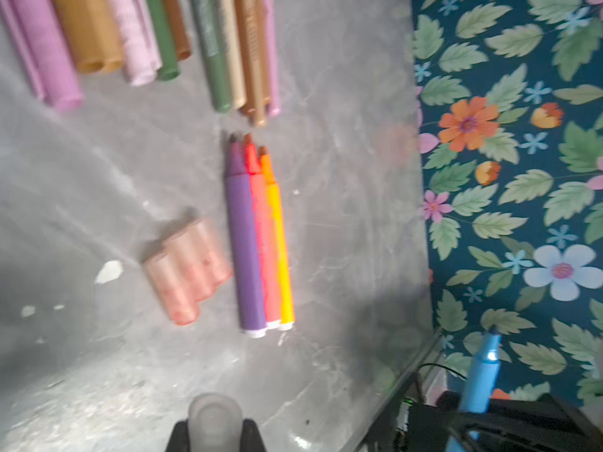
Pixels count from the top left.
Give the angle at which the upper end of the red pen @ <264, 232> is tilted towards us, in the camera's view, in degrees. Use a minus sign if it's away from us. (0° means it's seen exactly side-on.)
2
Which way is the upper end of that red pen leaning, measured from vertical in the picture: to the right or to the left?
To the left
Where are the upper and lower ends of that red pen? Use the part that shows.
<250, 133> and <278, 327>
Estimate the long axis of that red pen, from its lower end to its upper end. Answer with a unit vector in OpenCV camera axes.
x=-0.15, y=-0.99, z=-0.03
